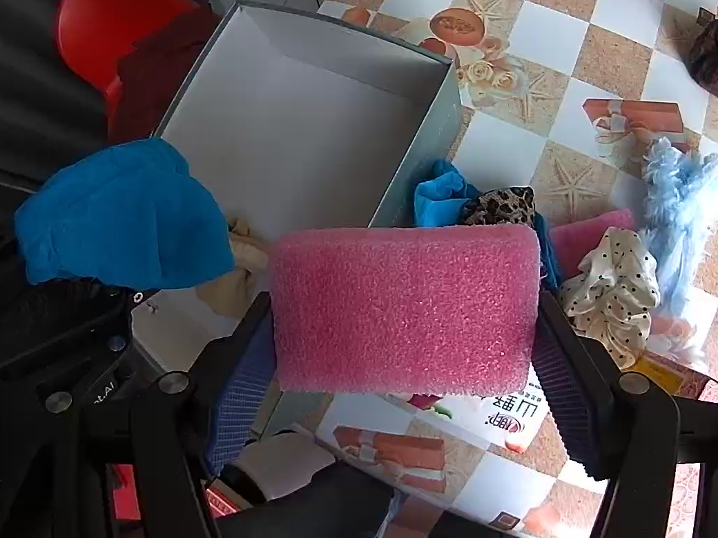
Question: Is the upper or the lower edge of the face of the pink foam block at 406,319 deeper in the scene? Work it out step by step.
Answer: Normal (right, down, forward): [-0.17, 0.14, -0.98]
Result: Lower

